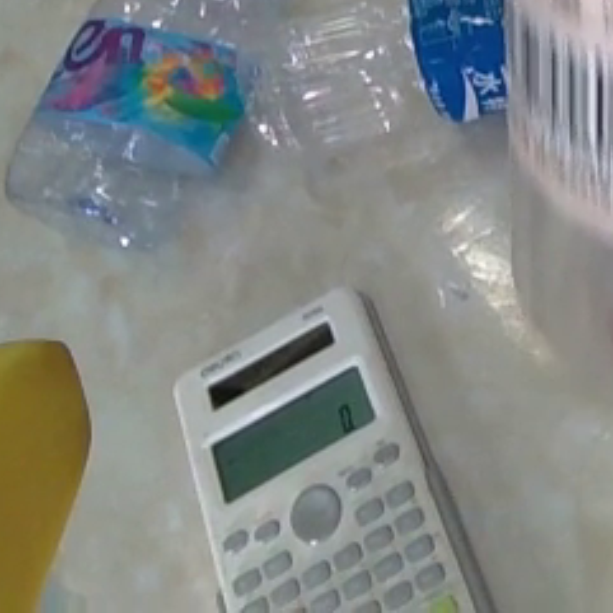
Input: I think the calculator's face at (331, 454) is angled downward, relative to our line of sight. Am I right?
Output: Nope
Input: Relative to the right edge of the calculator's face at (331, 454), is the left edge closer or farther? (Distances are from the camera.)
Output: Farther
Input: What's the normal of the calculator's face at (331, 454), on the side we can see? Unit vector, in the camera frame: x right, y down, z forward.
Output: [-0.41, -0.31, -0.86]
